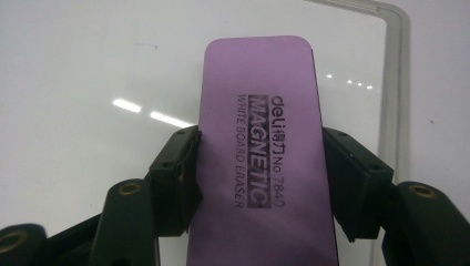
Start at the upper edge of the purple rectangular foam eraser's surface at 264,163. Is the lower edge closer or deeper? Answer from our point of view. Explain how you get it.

Normal (right, down, forward): (-0.09, -0.32, -0.94)
Result: Closer.

